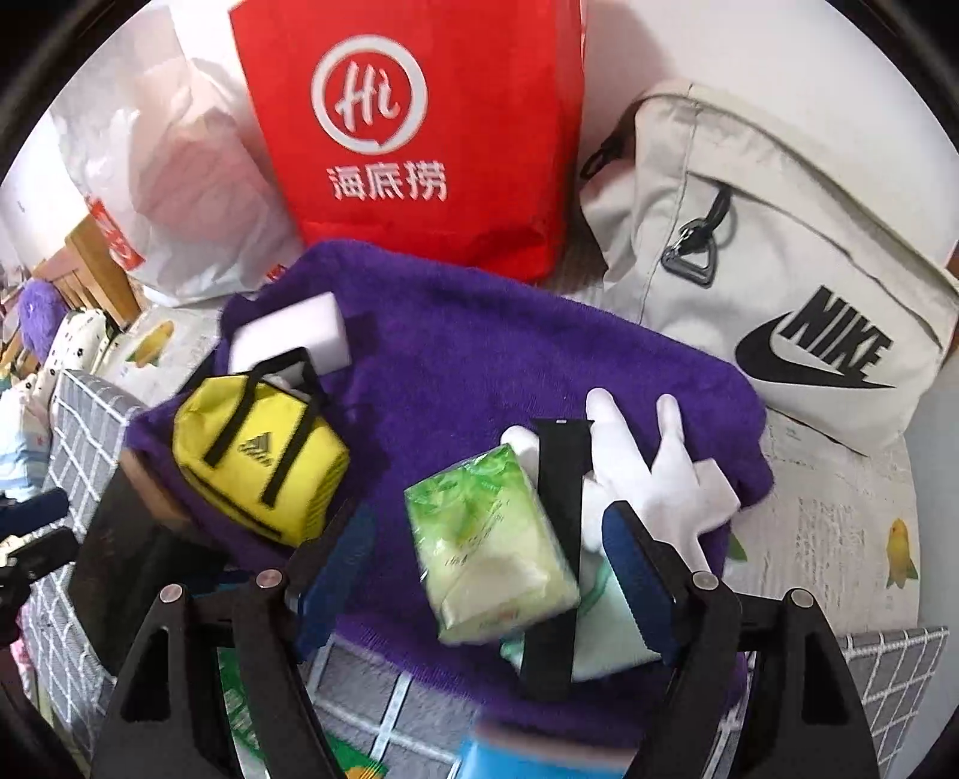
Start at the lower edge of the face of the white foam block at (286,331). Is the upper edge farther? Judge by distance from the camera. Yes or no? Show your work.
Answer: Normal (right, down, forward): x=-0.01, y=-0.55, z=-0.83
Result: Yes.
